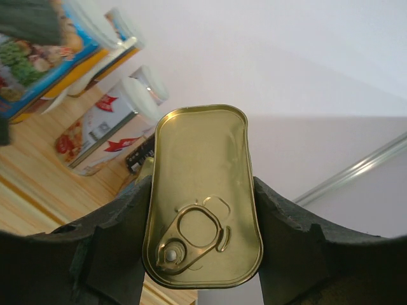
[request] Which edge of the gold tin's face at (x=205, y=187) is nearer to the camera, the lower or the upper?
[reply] lower
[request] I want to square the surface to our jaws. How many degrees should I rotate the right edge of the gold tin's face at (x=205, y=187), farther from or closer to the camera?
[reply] turn it farther from the camera by 7 degrees
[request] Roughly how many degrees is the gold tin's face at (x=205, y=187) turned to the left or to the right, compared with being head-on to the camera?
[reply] left by 7 degrees
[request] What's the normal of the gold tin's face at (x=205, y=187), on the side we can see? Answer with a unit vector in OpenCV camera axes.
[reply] x=-0.12, y=-0.54, z=-0.84
